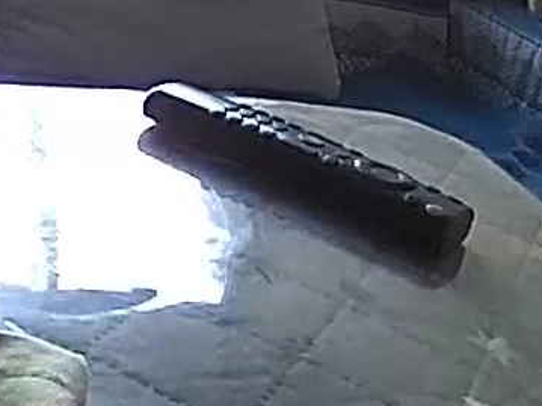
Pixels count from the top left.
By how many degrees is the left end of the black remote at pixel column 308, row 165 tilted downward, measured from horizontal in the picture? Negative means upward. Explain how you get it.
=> Ends: left column 147, row 94; right column 464, row 245
Result: -25
